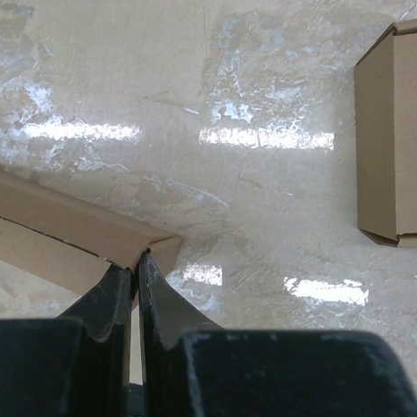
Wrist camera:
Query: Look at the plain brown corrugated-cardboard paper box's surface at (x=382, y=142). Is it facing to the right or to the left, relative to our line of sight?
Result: left
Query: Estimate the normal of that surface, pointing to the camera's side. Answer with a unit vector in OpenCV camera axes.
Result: x=-1.00, y=0.05, z=0.08
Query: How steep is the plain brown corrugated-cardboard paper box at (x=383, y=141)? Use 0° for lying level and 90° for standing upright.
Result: 2 degrees
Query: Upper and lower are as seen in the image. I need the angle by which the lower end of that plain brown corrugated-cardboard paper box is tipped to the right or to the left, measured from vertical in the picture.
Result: 0 degrees
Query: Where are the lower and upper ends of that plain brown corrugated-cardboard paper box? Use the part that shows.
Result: (x=383, y=246) and (x=383, y=26)
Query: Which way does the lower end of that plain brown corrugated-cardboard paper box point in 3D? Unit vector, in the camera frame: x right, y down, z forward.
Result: x=0.06, y=1.00, z=0.08
